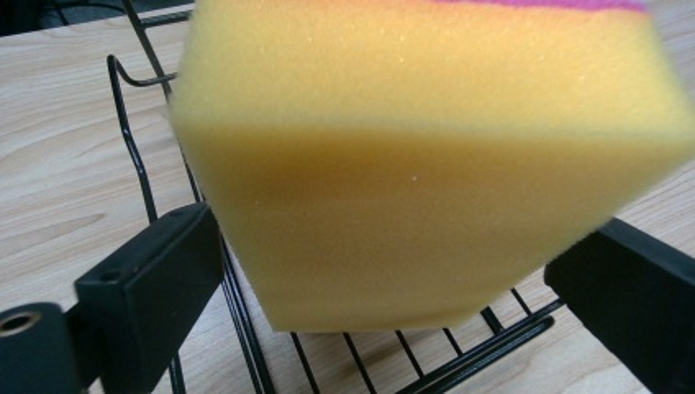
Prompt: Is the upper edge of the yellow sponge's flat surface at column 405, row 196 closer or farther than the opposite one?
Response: closer

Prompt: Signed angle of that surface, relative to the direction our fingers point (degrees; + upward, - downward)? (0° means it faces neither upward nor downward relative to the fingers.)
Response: -40

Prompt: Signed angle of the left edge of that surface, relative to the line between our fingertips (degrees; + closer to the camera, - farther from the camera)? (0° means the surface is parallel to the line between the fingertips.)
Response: 2

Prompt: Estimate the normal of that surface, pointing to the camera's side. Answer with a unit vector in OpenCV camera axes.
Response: [0.03, 0.84, -0.54]

